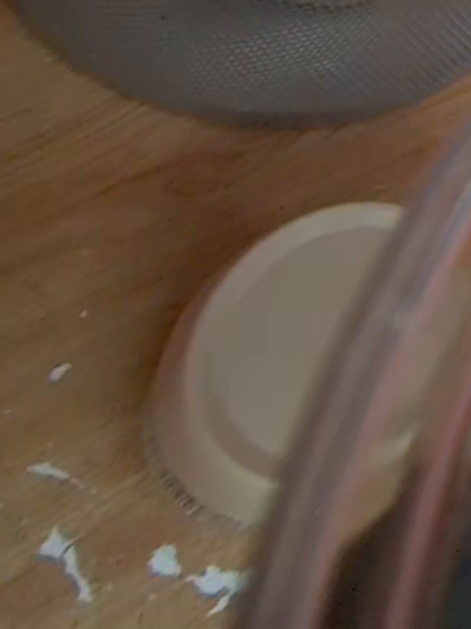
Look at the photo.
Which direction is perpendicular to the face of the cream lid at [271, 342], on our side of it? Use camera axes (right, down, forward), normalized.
(0.18, -0.24, -0.95)
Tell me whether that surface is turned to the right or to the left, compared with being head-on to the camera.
right
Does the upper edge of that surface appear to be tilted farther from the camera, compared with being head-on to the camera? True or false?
true
